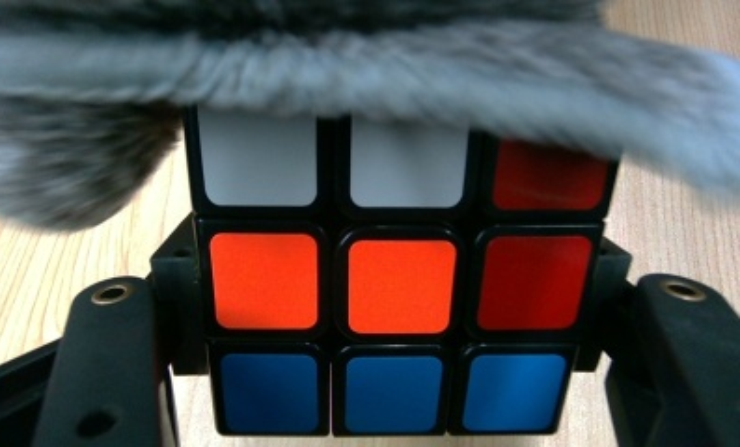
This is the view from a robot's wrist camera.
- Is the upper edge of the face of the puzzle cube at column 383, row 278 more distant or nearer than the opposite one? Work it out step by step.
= Normal (right, down, forward): [0.06, 0.29, -0.96]
Result: nearer
